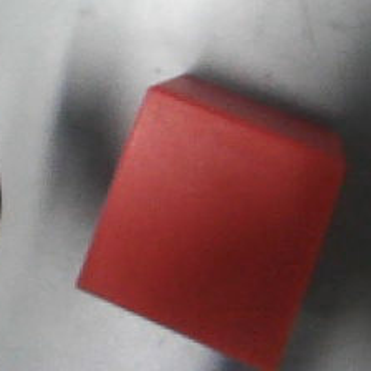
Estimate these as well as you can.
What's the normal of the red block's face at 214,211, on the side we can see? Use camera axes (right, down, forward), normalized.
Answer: (-0.15, 0.26, -0.95)
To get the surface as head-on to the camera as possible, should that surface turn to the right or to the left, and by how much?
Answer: Turn it 7° right.
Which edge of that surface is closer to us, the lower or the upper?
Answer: Upper.
